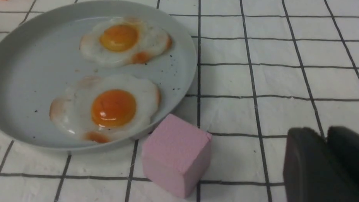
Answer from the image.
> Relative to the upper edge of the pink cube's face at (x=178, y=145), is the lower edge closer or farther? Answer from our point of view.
Closer.
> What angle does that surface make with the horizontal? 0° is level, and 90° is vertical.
3 deg.
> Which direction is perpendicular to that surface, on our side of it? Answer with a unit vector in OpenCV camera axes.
(-0.05, -0.63, -0.77)
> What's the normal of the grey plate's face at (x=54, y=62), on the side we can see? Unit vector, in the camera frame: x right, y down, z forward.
(-0.09, -0.63, -0.77)
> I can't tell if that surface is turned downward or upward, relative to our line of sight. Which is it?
Up.
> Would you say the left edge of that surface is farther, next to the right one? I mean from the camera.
Yes.
